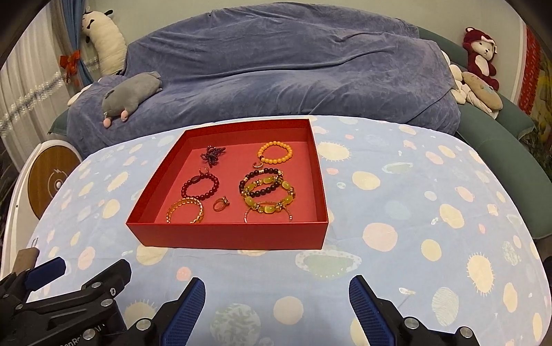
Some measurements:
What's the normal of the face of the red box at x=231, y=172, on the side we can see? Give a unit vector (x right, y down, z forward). x=-0.07, y=-0.78, z=-0.63
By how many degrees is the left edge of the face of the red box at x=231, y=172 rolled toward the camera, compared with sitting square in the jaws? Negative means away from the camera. -4
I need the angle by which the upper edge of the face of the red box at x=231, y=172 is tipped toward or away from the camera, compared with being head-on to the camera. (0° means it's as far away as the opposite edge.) Away by 52°
